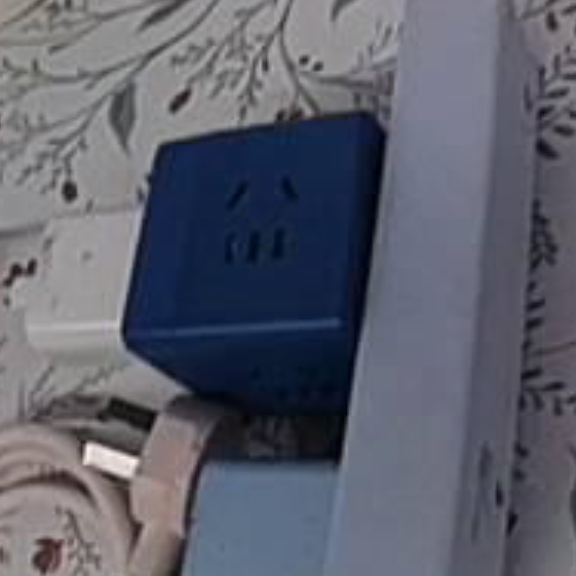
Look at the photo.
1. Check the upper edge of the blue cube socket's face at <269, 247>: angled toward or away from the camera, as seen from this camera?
away from the camera
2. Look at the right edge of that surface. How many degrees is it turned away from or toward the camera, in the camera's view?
toward the camera by 29 deg
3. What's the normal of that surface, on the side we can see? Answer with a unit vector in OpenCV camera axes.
[-0.42, -0.39, -0.82]
